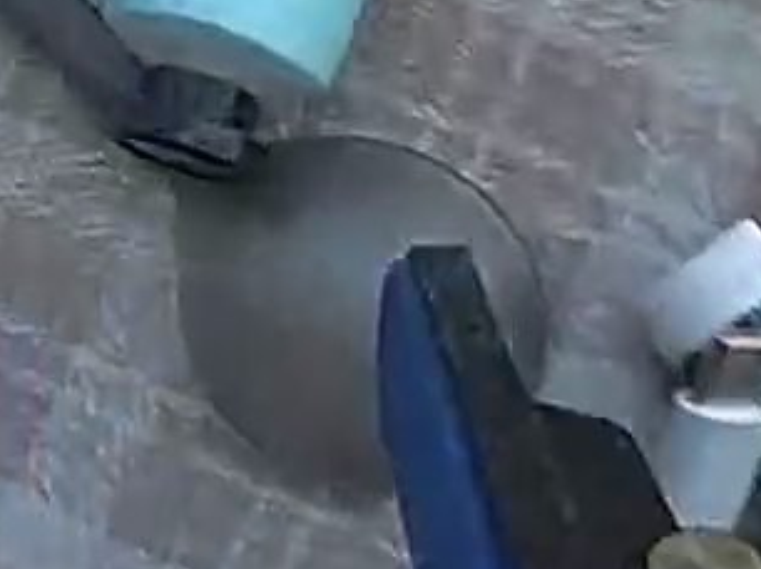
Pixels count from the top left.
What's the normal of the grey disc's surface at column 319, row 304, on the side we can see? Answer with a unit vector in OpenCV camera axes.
(-0.13, 0.05, -0.99)
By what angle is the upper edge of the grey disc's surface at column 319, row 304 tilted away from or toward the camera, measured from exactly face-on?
toward by 4°
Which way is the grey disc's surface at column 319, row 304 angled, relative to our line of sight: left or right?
left
